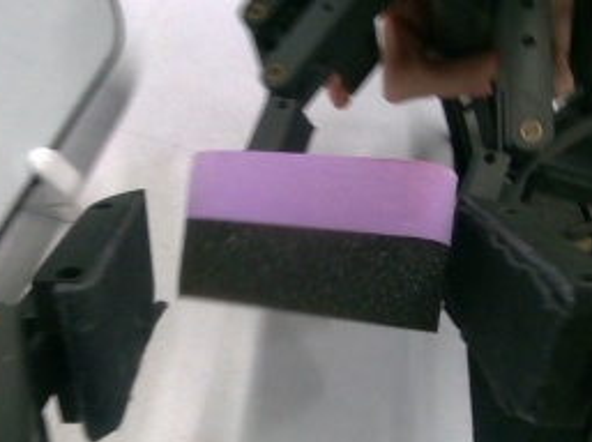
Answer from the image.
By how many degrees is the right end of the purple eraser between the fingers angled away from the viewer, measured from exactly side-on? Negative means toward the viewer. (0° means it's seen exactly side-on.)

-6

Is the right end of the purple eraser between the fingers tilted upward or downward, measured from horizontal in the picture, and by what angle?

4° down.

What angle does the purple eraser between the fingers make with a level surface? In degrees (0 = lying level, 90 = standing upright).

18°.

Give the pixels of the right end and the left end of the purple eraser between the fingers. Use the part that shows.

(455,203) and (190,186)

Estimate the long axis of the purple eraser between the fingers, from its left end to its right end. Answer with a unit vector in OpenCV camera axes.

x=0.99, y=0.07, z=-0.14

